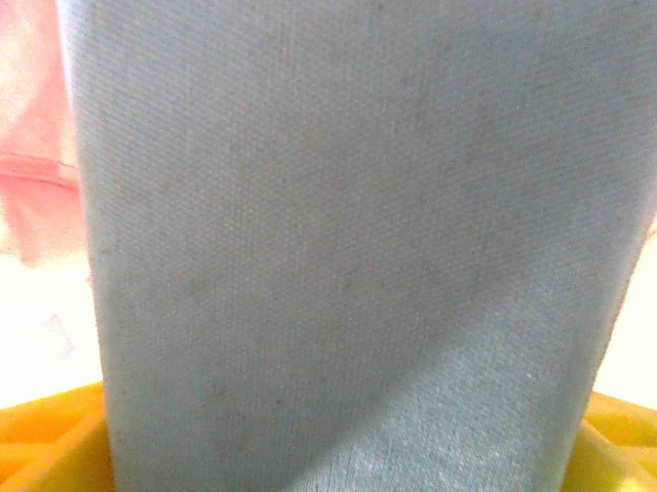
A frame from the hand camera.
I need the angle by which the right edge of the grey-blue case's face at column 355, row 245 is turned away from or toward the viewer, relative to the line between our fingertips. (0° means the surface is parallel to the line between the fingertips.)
toward the viewer by 4°
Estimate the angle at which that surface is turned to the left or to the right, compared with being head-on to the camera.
0°
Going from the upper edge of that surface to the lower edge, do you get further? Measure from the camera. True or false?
true
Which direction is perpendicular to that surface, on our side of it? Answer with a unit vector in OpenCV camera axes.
(-0.07, 0.23, -0.97)
